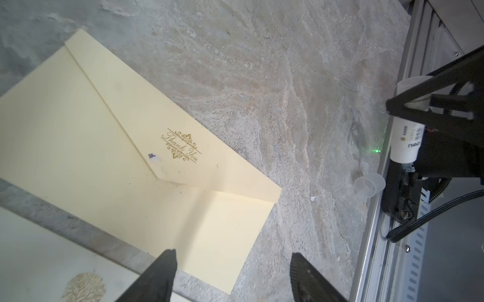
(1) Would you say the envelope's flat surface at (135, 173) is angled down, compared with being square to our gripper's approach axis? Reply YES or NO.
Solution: NO
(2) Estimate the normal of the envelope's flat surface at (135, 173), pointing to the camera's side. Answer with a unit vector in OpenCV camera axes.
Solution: (0.40, -0.12, -0.91)
